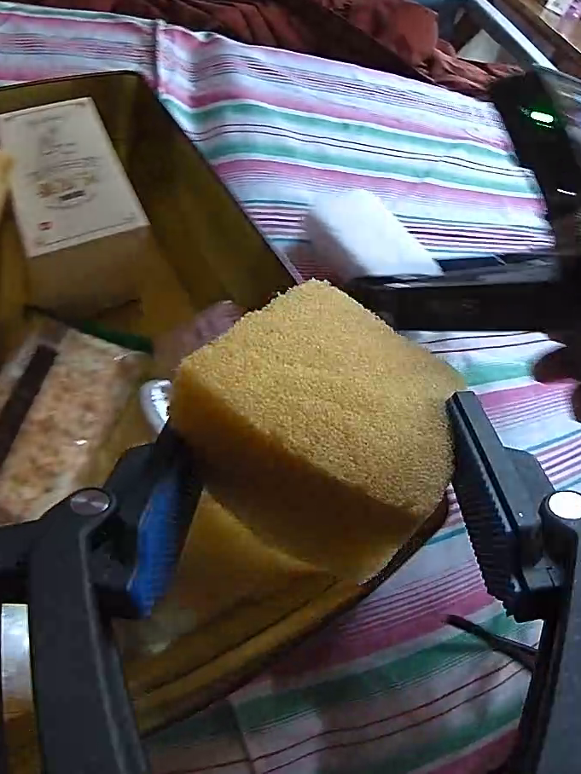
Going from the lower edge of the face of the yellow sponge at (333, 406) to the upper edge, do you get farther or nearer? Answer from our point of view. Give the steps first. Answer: Normal (right, down, forward): (0.32, -0.63, -0.71)
Result: Farther.
